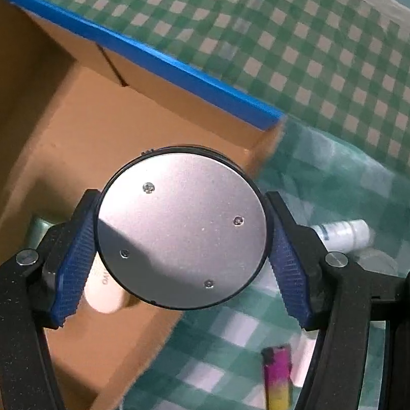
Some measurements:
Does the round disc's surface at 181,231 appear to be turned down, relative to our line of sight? yes
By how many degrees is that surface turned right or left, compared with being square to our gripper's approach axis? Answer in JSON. {"direction": "left", "degrees": 4}
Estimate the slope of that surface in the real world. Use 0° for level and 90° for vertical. 10 degrees
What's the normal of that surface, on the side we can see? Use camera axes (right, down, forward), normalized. [0.01, 0.19, -0.98]
